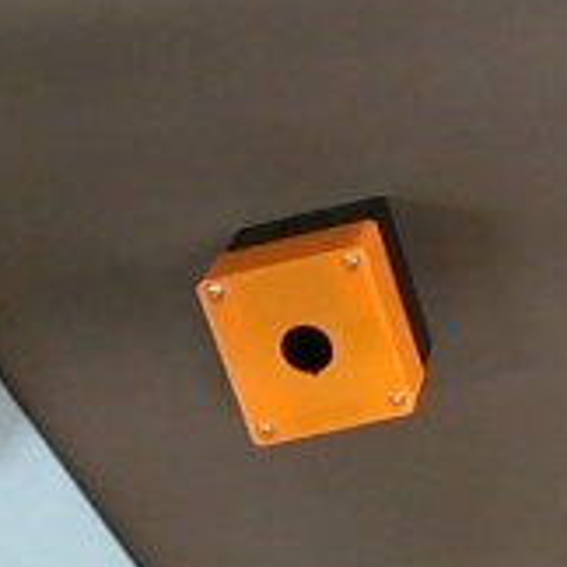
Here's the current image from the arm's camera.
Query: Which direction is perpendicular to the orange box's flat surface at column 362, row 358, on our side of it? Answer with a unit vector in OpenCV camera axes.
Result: x=-0.21, y=0.39, z=-0.90
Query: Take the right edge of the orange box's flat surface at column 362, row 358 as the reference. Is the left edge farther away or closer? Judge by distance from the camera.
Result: farther away
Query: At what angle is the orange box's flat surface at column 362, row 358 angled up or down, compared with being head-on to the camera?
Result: down by 26 degrees
